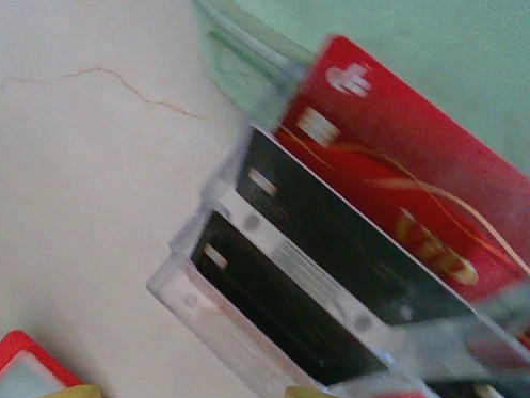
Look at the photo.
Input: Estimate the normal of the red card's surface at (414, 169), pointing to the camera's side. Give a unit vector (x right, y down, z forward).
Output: [-0.44, 0.37, -0.82]
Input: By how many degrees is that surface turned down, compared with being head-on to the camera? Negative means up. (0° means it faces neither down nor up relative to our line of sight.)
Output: 19
